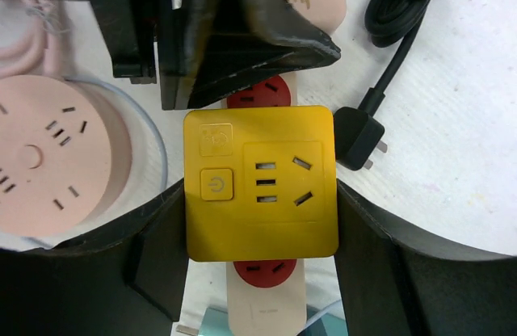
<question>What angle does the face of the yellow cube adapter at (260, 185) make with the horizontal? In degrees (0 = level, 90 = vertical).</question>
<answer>3 degrees</answer>
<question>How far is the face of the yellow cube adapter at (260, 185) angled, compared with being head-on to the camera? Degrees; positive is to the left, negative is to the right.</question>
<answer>-1</answer>
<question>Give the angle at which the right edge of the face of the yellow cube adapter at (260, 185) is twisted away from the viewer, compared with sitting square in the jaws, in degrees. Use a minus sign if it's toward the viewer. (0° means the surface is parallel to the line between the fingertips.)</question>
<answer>2</answer>
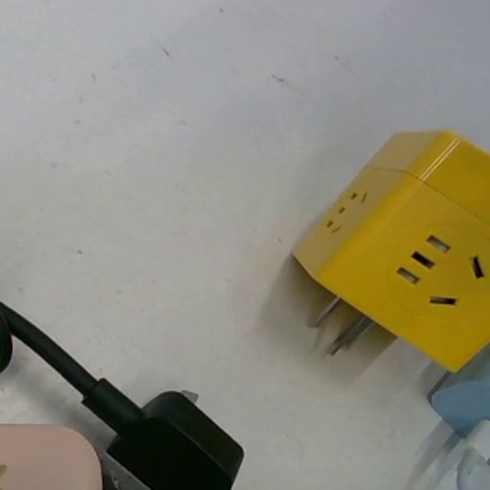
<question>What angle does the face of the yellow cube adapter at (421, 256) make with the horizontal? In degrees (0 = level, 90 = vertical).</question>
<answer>32 degrees</answer>
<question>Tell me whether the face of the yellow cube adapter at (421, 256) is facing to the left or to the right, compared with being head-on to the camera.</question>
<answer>to the right</answer>
